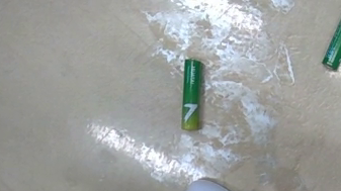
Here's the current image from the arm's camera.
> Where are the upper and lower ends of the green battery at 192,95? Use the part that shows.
194,59 and 190,130
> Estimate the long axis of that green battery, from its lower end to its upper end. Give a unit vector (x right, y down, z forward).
x=0.08, y=-1.00, z=0.04
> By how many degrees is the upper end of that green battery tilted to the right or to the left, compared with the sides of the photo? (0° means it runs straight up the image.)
Right by 3 degrees.
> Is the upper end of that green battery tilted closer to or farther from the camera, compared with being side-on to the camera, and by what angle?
Farther by 3 degrees.
